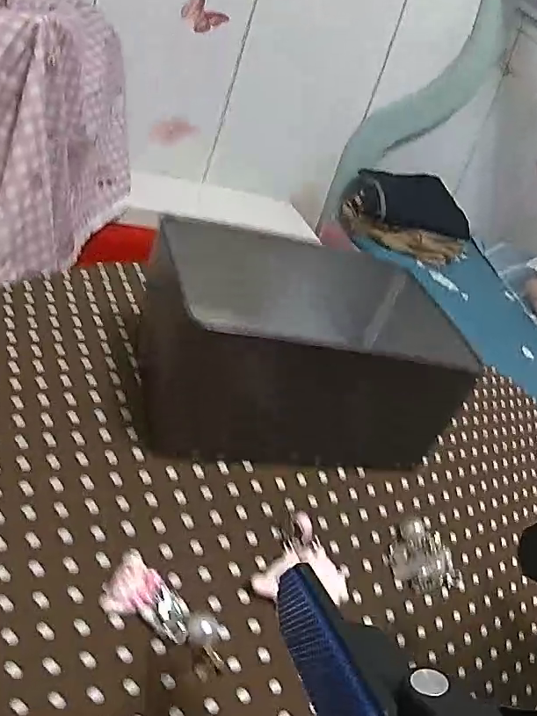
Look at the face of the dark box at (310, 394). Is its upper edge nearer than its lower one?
yes

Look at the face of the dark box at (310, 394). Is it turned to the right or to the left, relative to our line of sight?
to the right

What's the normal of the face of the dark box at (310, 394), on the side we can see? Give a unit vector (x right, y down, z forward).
(0.24, 0.62, -0.74)

